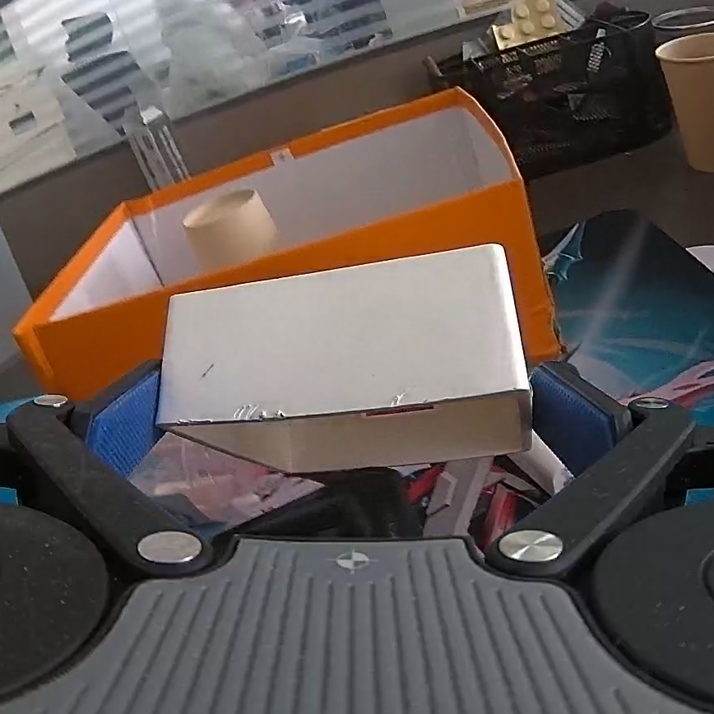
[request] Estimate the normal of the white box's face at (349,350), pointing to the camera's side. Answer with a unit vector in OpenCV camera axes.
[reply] (-0.19, -0.45, -0.87)
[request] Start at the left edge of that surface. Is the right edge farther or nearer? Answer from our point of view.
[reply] nearer
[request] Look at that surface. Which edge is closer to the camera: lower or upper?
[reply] the lower edge
